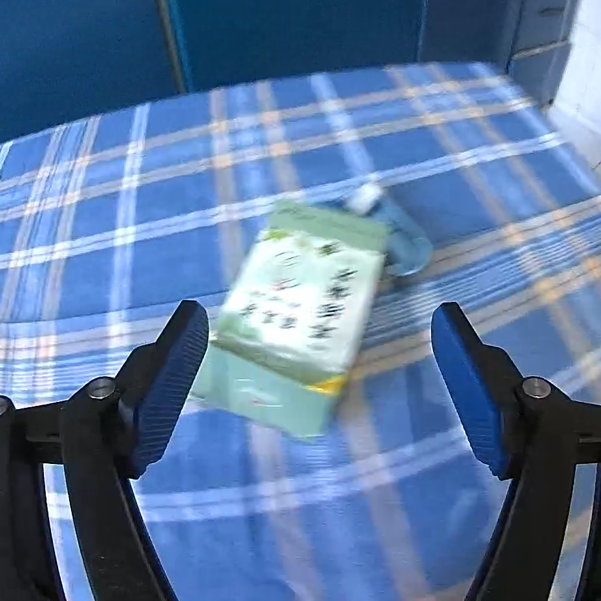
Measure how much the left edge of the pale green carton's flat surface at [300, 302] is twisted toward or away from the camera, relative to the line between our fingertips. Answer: 2 degrees away
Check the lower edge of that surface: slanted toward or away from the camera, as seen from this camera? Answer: toward
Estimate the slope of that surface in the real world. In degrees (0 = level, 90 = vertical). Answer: 1 degree
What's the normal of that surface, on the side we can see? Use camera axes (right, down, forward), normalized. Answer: [-0.08, -0.46, -0.88]
